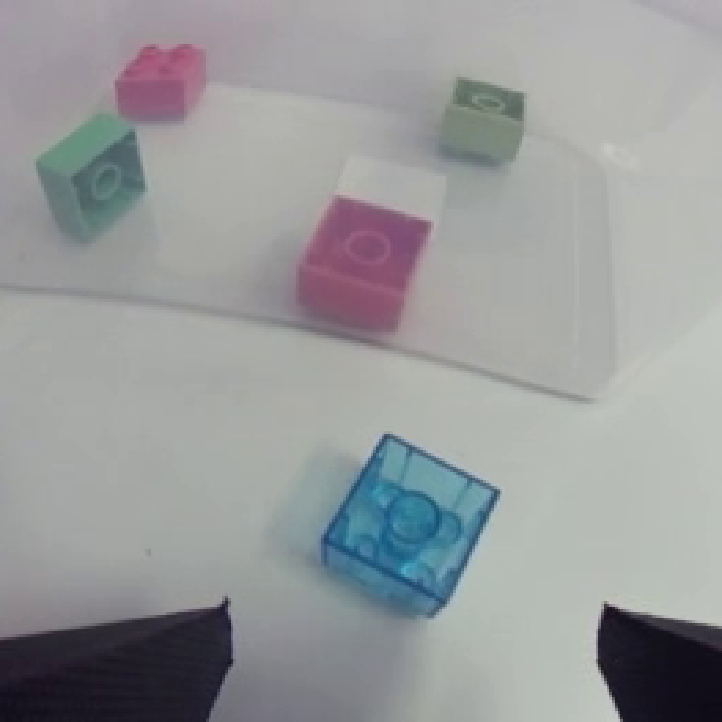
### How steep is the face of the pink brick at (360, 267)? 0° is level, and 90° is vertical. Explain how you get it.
Normal (right, down, forward): [-0.21, 0.85, -0.48]
Up: [0.08, -0.56, -0.83]
Result: 84 degrees

